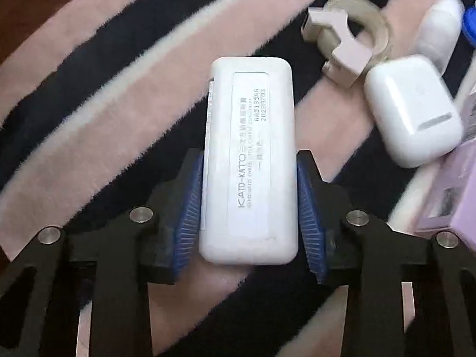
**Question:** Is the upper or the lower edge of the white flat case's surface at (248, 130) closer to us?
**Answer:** the lower edge

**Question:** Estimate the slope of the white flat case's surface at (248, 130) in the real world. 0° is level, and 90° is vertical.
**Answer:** 7°

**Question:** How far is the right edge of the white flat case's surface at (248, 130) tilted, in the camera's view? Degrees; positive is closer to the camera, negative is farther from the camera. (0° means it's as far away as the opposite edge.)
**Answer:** 1

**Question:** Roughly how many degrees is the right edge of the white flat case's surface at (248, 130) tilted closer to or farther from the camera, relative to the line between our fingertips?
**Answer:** closer to the camera by 2°

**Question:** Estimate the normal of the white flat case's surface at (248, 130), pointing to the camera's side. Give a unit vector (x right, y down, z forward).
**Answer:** x=-0.05, y=-0.25, z=-0.97

